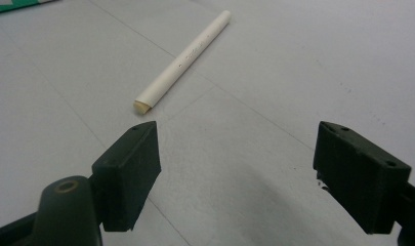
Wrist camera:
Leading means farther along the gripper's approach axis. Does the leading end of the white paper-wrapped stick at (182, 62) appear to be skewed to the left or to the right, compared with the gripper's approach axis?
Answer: to the right
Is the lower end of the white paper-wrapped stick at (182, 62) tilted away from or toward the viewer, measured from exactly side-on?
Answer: toward the viewer
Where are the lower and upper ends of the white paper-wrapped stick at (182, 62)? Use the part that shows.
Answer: (136, 110) and (230, 12)
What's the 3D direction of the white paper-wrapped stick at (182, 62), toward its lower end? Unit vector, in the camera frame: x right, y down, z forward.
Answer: [-0.48, 0.71, -0.51]
